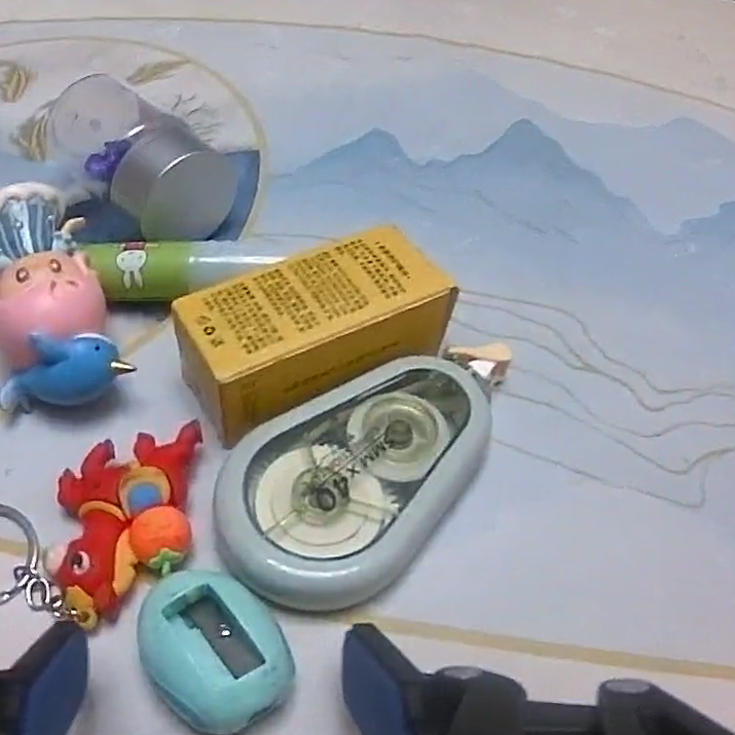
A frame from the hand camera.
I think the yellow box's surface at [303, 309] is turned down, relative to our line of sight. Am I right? No.
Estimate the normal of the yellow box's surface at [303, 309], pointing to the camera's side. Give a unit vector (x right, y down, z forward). (0.08, -0.61, -0.79)
